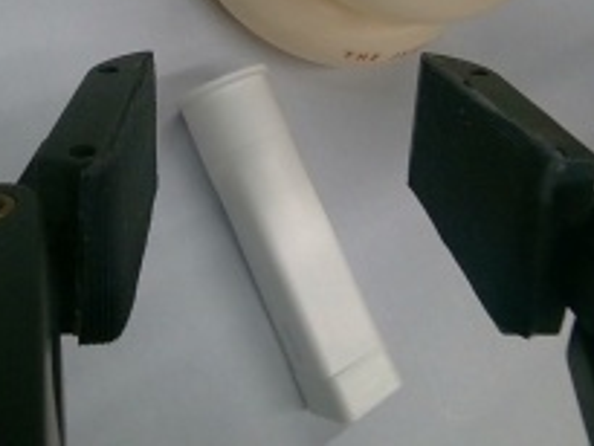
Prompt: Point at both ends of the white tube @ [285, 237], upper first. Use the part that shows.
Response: [217, 79] and [362, 416]

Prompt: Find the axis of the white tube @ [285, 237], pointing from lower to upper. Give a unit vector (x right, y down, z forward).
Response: [-0.39, -0.91, -0.15]

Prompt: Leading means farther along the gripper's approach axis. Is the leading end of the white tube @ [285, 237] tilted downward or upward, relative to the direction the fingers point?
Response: up

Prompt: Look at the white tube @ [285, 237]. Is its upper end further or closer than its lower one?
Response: closer

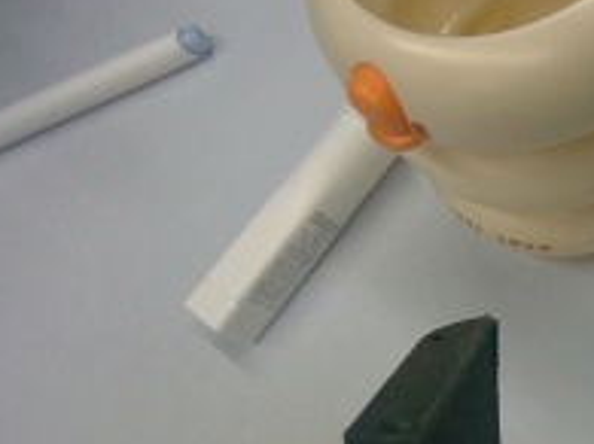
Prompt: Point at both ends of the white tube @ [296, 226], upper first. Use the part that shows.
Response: [373, 128] and [215, 330]

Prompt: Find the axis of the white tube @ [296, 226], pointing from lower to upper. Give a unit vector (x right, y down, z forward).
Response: [0.59, -0.81, -0.05]

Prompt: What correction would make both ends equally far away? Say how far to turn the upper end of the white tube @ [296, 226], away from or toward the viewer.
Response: turn it away from the viewer by 3°

